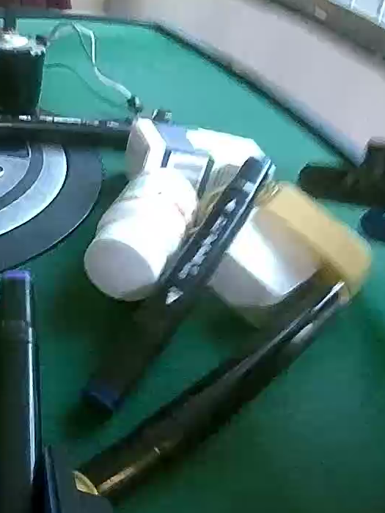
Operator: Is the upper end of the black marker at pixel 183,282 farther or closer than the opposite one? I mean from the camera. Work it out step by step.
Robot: Ends: upper 262,156; lower 95,405
Axis, lower to upper (right, down, forward): x=0.47, y=-0.68, z=0.56
Result: farther
